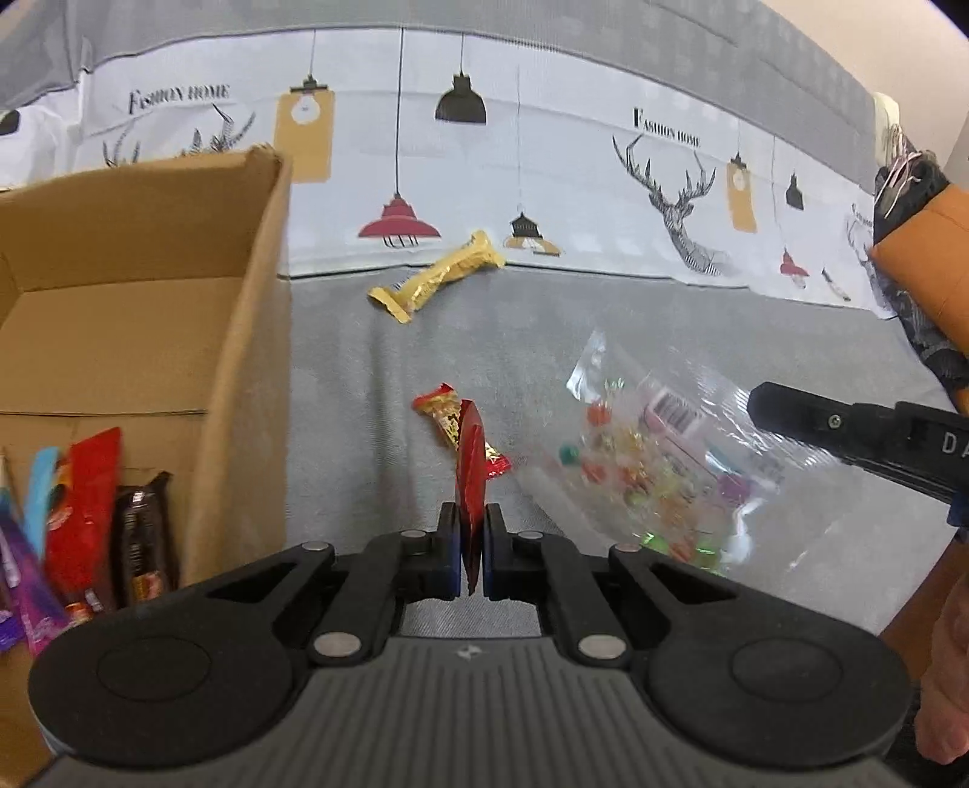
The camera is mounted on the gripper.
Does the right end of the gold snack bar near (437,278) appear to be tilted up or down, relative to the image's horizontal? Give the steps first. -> Ends: right (494,240); left (381,317)
Result: up
